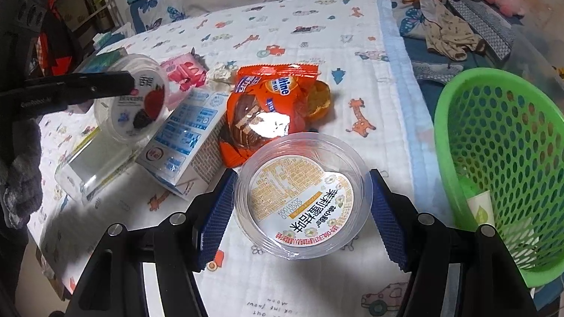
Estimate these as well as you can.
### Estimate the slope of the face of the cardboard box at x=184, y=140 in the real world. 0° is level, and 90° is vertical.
3°

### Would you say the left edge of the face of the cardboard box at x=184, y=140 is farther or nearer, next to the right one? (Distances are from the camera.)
farther

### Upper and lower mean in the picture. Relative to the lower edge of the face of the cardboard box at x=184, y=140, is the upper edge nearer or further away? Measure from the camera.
further away

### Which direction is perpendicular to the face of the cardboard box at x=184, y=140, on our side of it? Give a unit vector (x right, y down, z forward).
[-0.17, -0.52, -0.84]

